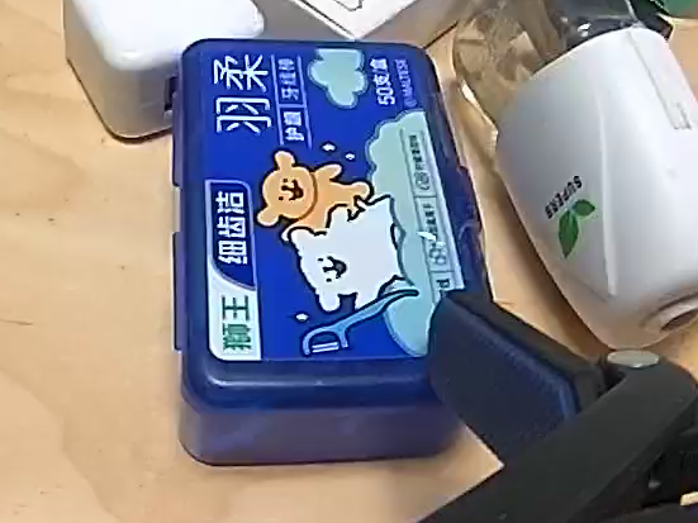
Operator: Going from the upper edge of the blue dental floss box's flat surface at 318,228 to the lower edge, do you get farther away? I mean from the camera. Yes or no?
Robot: no
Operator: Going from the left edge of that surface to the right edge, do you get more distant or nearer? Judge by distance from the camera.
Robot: more distant
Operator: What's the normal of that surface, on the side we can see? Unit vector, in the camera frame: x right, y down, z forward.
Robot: x=0.16, y=-0.55, z=-0.82
